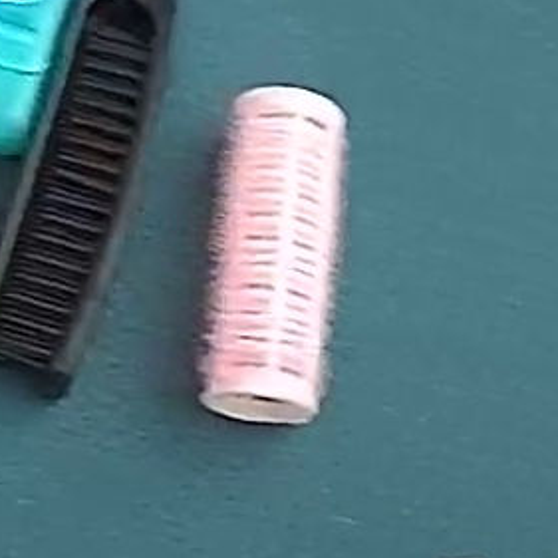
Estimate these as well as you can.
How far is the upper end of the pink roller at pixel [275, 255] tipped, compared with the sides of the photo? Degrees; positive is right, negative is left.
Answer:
4
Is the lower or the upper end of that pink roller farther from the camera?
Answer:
The upper end
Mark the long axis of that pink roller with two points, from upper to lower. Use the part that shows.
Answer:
[286, 87] and [262, 422]
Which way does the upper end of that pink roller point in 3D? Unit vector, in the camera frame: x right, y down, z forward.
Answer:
[0.07, -0.93, 0.36]
